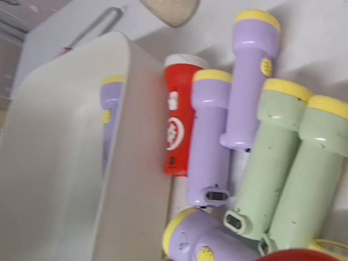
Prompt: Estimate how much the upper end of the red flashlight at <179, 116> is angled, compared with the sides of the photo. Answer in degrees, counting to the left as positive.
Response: -1

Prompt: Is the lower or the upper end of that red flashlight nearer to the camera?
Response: lower

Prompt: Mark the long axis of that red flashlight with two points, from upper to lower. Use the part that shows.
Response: <180, 53> and <178, 176>

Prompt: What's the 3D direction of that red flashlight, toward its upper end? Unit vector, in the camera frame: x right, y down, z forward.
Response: [0.03, -0.97, 0.23]

